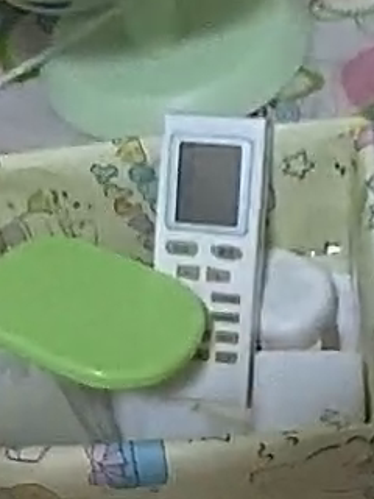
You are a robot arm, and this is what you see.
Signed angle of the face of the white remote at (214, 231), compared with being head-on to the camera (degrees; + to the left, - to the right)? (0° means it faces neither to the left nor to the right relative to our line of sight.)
11
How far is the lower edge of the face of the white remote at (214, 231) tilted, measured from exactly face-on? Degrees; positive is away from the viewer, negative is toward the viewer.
6
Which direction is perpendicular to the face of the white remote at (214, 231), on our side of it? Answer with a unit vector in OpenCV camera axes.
(-0.22, 0.12, -0.97)
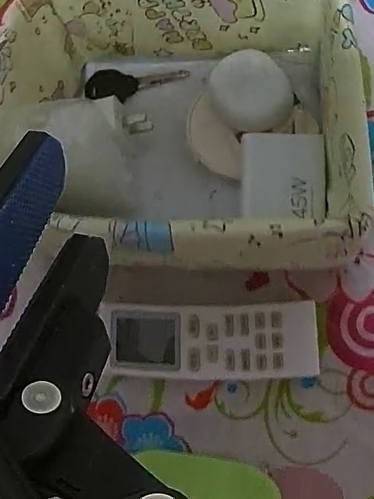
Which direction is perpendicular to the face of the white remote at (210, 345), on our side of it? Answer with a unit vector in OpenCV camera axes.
(-0.22, -0.18, -0.96)
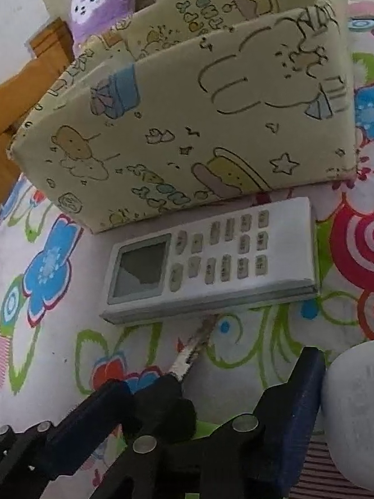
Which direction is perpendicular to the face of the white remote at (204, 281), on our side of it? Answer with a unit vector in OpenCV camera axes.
(-0.52, -0.51, -0.68)
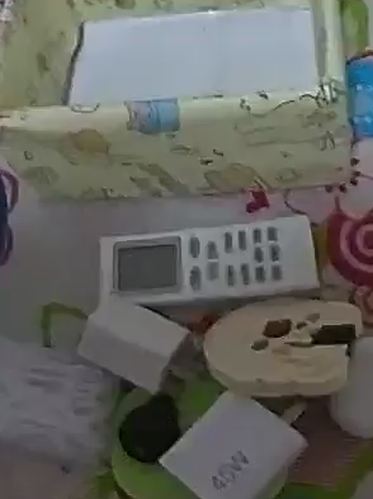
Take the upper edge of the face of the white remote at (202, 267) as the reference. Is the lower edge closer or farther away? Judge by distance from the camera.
Closer
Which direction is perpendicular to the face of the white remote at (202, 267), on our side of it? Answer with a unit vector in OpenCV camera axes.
(-0.23, -0.41, -0.88)
